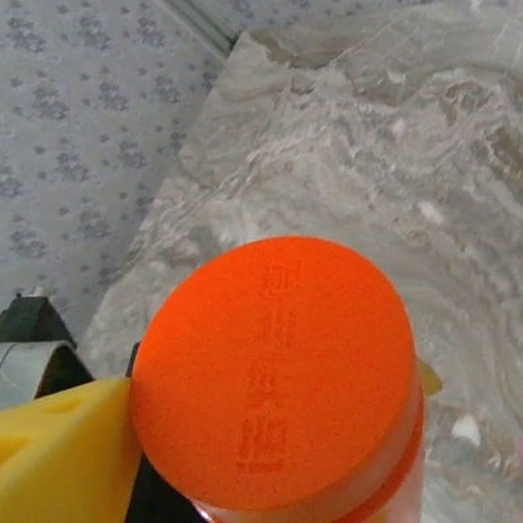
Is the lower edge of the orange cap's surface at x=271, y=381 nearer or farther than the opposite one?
Nearer
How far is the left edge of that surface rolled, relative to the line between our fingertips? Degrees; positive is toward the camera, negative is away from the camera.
-6
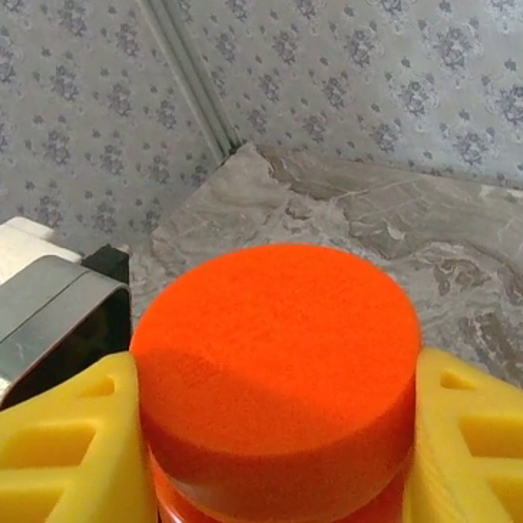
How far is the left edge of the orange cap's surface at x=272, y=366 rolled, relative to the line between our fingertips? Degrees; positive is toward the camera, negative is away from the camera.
-3
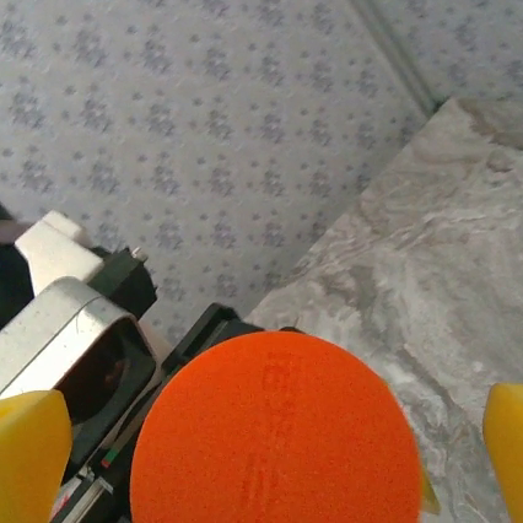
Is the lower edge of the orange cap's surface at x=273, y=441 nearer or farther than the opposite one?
Nearer
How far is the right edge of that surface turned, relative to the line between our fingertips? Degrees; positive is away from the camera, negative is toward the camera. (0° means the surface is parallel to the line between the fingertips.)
-4
